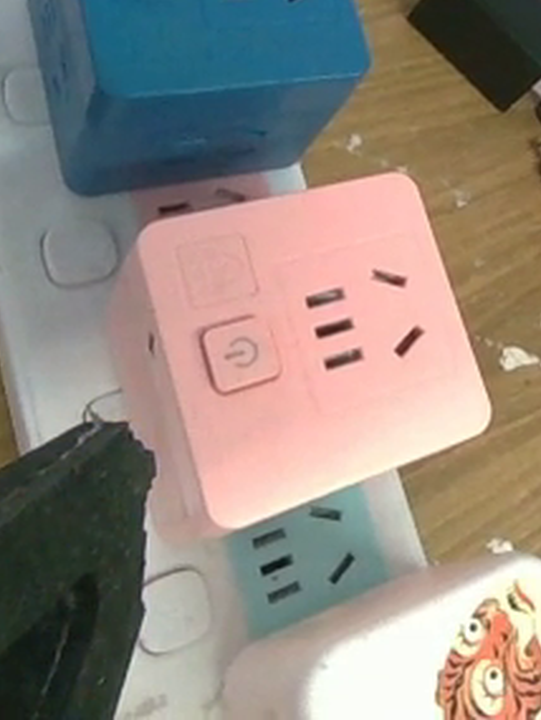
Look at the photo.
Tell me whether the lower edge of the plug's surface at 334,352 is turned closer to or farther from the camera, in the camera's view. closer
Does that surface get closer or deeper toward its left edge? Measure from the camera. closer
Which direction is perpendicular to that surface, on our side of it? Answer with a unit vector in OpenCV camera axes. (0.23, -0.19, -0.95)
